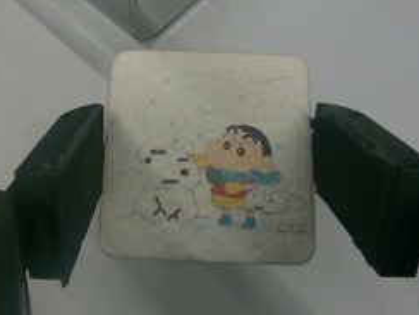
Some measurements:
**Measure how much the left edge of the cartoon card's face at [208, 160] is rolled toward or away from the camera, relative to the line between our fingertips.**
away by 3°

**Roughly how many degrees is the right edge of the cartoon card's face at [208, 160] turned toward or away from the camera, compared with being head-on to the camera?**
away by 2°

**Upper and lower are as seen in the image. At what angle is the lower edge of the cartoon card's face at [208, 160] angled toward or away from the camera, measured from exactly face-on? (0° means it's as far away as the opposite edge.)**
toward by 7°

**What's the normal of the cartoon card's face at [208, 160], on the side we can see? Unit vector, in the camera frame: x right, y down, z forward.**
[0.04, -0.13, -0.99]

